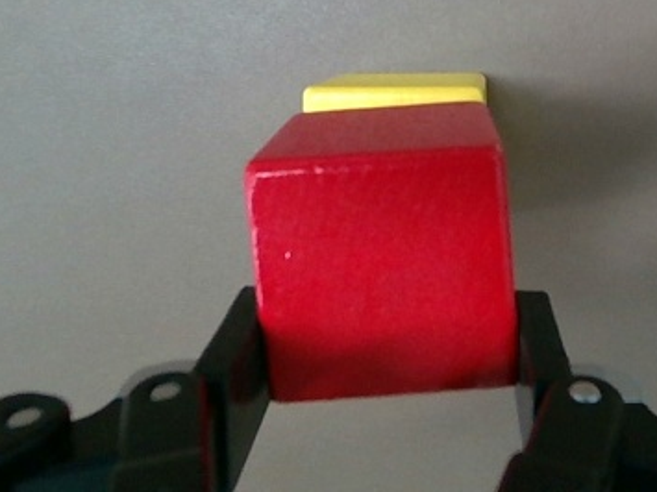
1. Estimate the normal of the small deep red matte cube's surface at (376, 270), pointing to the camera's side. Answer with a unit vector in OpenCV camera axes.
(-0.16, 0.31, -0.94)
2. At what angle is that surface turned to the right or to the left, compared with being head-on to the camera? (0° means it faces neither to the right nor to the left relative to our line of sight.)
6 degrees left.
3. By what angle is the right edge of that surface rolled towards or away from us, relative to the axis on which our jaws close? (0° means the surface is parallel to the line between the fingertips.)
1 degree towards.
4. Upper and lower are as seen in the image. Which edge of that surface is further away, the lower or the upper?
Lower.
